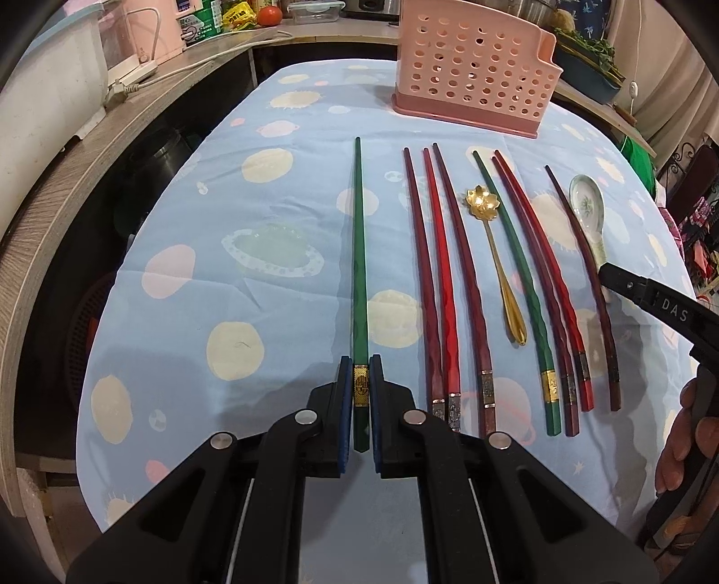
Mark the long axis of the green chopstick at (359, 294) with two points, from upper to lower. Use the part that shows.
(357, 137) and (362, 452)
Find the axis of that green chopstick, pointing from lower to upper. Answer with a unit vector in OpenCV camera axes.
(-0.01, -0.87, 0.49)
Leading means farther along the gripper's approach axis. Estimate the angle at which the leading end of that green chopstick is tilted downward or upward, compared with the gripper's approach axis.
upward by 45°
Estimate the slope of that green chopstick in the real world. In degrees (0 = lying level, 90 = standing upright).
3°
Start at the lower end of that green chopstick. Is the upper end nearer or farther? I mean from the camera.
farther
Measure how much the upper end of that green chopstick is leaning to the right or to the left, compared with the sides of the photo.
to the left by 1°
